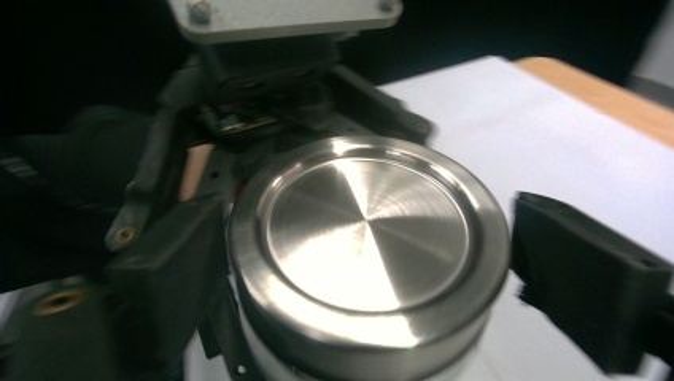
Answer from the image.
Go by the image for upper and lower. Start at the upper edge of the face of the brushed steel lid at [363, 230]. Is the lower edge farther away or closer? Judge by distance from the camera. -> closer
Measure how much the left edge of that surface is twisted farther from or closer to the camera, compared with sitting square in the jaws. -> 2 deg closer
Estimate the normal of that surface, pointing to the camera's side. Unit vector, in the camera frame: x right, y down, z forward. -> x=0.04, y=-0.61, z=-0.79
